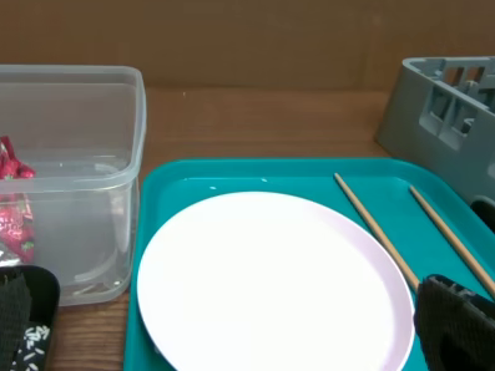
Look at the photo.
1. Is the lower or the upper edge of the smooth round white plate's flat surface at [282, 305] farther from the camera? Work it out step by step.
Normal (right, down, forward): (0.10, -0.80, -0.59)
Result: upper
